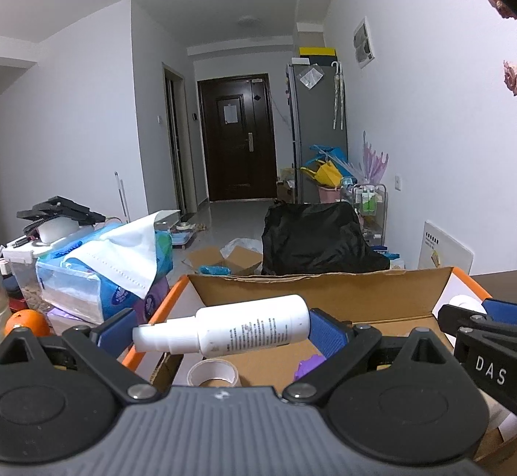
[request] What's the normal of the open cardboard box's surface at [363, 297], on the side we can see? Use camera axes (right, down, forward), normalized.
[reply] x=-0.06, y=0.32, z=-0.94
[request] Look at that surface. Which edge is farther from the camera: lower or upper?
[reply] The lower edge.
